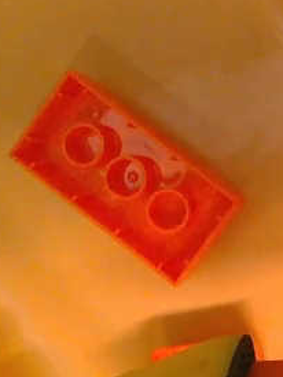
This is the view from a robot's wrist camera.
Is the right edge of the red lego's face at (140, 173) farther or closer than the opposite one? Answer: closer
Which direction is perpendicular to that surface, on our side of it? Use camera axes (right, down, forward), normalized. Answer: [-0.35, 0.00, -0.94]
